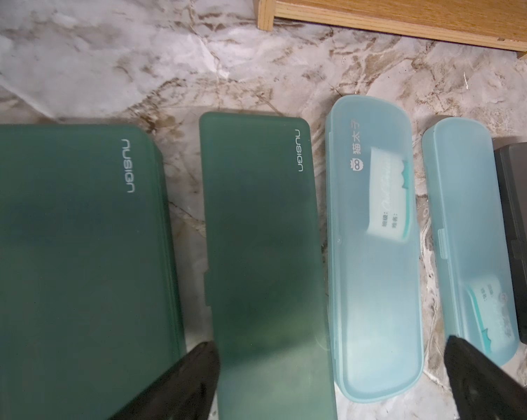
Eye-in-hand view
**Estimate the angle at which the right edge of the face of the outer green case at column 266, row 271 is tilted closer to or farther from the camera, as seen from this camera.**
5 degrees farther from the camera

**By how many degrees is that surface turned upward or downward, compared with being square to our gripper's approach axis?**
33 degrees upward

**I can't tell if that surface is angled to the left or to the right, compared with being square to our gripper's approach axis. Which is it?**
To the right

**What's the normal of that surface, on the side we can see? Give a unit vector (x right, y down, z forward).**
[0.08, -0.13, -0.99]

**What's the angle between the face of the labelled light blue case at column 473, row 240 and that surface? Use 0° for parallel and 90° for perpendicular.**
2 degrees

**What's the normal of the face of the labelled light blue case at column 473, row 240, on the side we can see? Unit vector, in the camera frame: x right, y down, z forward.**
[0.04, -0.13, -0.99]

